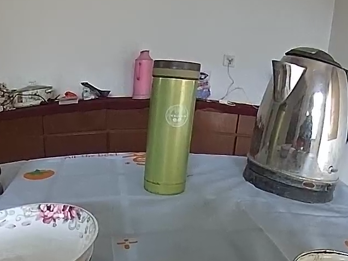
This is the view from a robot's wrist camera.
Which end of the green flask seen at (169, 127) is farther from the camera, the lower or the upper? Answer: lower
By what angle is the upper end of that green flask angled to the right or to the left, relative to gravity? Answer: 0 deg
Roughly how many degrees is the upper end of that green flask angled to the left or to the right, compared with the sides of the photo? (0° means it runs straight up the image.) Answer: right by 4 deg
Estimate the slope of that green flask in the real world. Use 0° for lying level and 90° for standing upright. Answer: 89 deg
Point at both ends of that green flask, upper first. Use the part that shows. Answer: (175, 60) and (165, 194)
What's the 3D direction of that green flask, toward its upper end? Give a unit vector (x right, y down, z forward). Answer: [0.07, -0.99, -0.15]
